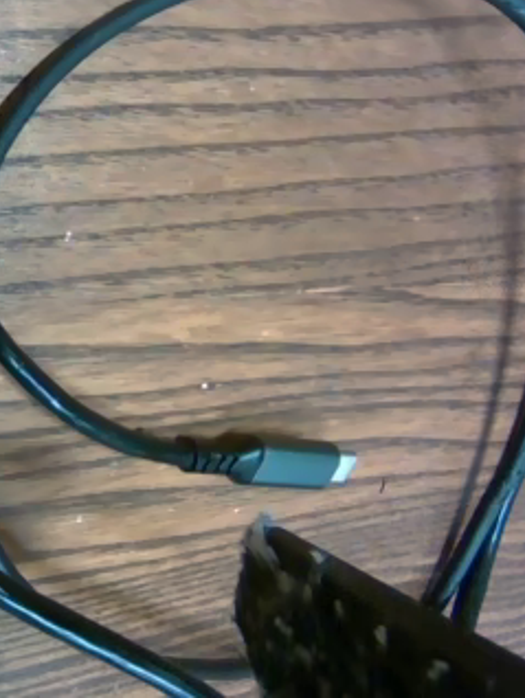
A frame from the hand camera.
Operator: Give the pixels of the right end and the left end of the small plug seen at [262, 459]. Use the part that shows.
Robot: [354, 468] and [178, 451]
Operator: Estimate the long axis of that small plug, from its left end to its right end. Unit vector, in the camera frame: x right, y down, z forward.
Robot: (0.77, 0.10, 0.63)
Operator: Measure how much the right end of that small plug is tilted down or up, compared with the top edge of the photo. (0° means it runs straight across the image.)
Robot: 5 degrees down
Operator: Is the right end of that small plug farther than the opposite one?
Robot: Yes
